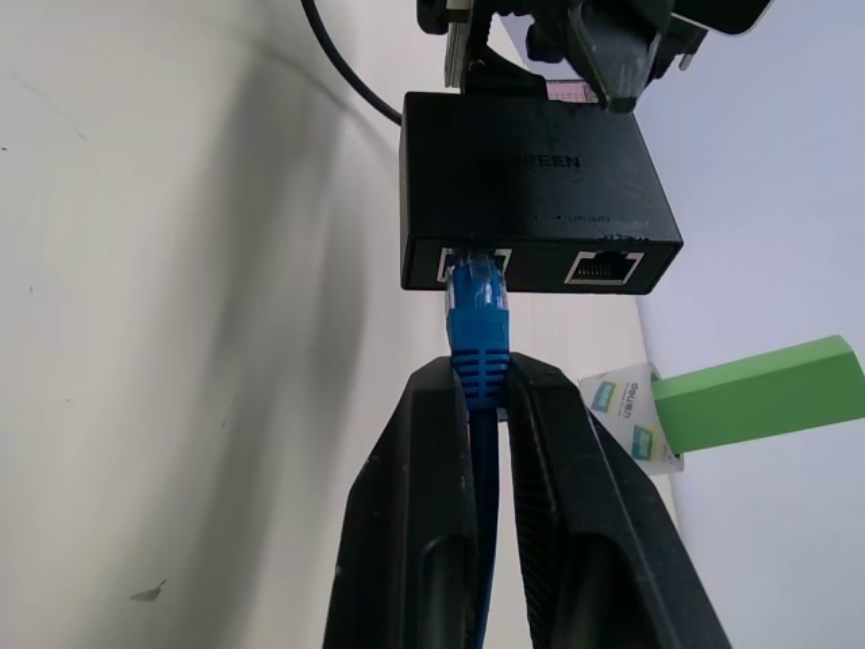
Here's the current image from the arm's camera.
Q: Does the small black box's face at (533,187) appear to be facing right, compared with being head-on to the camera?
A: Yep.
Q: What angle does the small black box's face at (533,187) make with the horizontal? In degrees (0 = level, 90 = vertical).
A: 51 degrees.
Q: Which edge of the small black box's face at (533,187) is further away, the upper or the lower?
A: Upper.
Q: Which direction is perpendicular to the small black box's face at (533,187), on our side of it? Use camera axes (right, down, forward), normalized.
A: (0.09, -0.53, -0.84)
